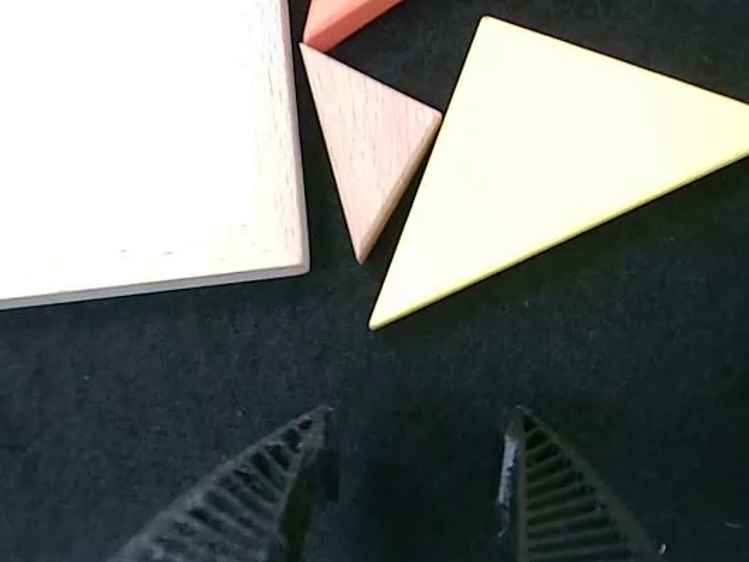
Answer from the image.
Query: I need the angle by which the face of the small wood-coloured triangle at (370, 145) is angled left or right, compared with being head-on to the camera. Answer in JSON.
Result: {"direction": "left", "degrees": 3}
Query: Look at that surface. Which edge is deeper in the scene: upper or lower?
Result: upper
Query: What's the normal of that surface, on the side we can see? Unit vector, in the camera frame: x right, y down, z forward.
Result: [-0.04, -0.14, -0.99]
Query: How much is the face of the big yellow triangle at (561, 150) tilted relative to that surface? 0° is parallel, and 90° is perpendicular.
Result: 4 degrees
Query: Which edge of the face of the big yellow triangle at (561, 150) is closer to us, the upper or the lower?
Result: lower
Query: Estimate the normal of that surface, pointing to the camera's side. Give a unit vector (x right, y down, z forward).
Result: [-0.06, -0.21, -0.98]
